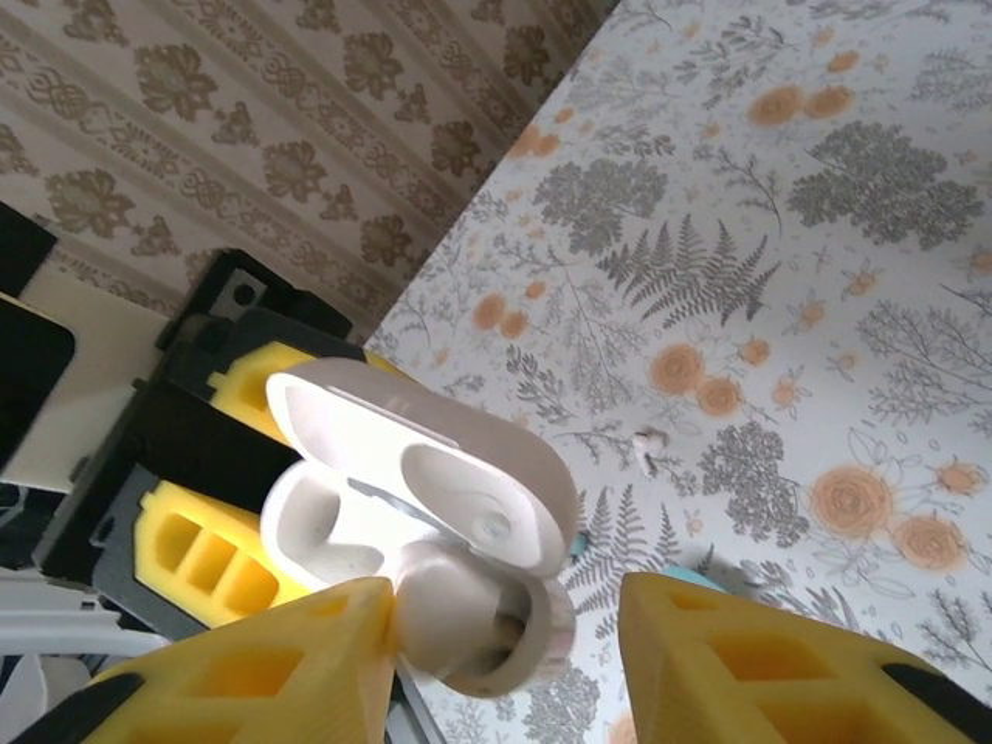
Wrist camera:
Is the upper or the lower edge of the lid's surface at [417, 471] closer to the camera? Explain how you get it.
Normal (right, down, forward): x=-0.57, y=0.49, z=-0.66
Result: The upper edge

